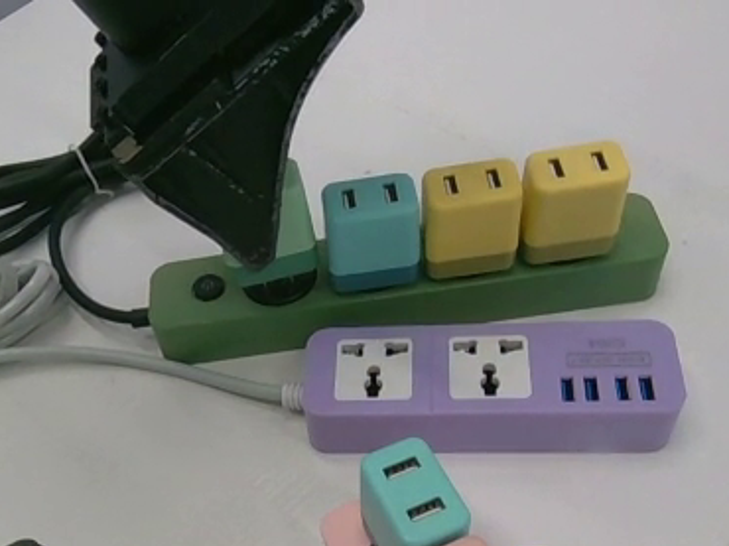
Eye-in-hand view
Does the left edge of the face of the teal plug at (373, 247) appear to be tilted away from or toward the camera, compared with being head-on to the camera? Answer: toward
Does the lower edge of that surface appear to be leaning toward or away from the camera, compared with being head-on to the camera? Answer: away
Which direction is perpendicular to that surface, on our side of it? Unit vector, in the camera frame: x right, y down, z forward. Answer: (0.13, 0.69, -0.71)
